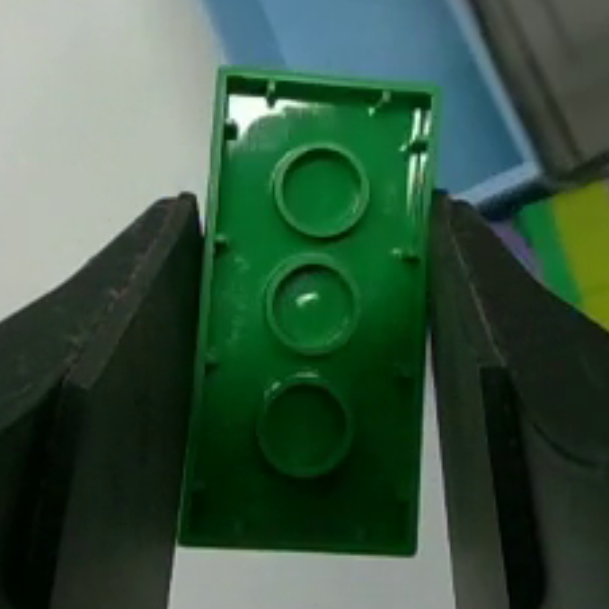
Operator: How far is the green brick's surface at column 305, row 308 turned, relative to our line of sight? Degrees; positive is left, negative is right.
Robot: -5
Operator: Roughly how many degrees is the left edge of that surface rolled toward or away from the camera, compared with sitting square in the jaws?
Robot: 8 degrees toward
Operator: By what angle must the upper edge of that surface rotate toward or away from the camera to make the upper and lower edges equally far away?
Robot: turn it 3 degrees toward the camera
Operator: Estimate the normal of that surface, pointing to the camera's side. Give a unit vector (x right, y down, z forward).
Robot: [0.09, -0.05, -0.99]
